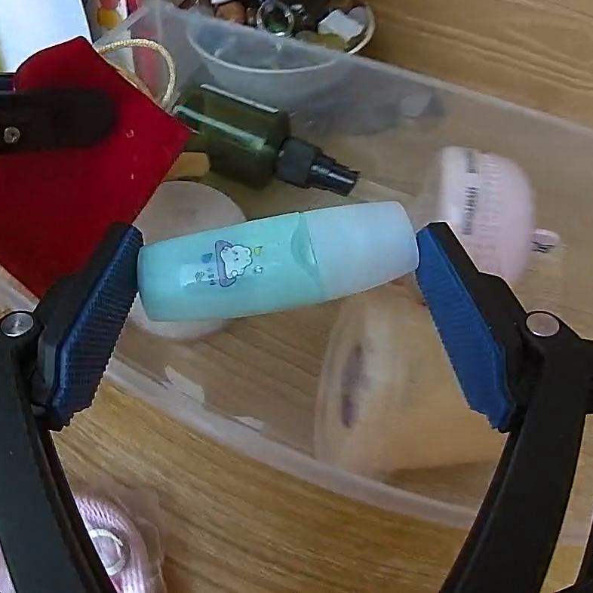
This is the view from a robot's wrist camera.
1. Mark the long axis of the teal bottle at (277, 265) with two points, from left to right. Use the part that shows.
(136, 290) and (415, 230)
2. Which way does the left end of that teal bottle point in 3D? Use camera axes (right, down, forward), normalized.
[-0.97, 0.22, -0.10]
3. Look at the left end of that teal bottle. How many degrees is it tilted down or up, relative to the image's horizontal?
12° down.
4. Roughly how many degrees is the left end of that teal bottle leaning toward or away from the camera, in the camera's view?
5° toward.
